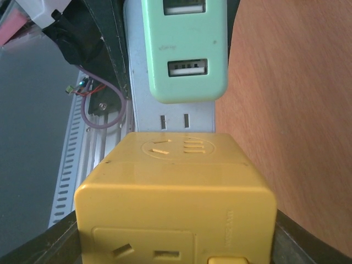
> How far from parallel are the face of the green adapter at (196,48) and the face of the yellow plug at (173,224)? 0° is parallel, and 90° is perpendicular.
2°.
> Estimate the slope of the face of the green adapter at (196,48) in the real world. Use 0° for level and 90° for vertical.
45°.
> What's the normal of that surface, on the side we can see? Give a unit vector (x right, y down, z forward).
[-0.04, 0.27, -0.96]
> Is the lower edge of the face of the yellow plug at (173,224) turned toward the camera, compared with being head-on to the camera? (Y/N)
N
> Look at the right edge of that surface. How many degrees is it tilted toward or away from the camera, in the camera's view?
Toward the camera by 3°.
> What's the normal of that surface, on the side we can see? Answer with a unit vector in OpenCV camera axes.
[-0.02, 0.25, -0.97]
